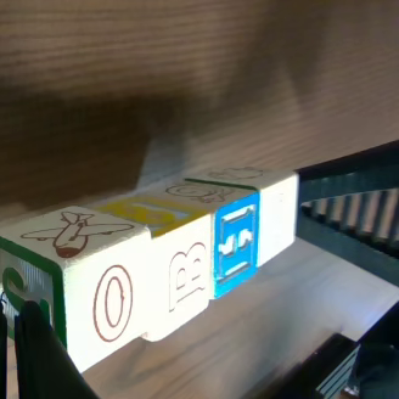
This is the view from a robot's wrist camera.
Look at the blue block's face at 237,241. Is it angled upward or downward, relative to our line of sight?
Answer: down
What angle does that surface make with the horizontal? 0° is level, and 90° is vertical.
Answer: 11 deg
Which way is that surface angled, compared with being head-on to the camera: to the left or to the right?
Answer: right
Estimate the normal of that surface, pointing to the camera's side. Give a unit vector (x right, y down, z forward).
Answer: x=0.85, y=0.13, z=-0.51
